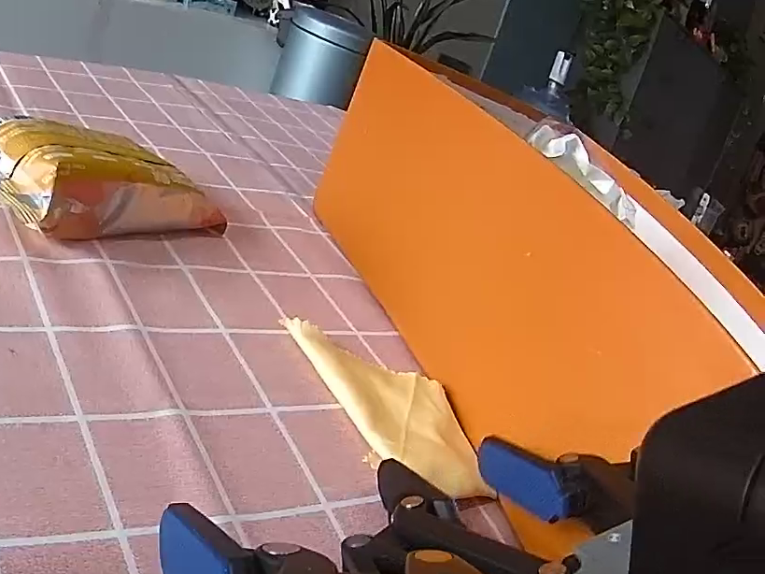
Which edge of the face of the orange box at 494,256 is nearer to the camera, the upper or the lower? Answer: The lower edge.
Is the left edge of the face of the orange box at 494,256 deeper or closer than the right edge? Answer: Deeper.
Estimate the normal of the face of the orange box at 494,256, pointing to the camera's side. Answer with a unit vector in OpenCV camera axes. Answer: [-0.76, -0.09, -0.64]
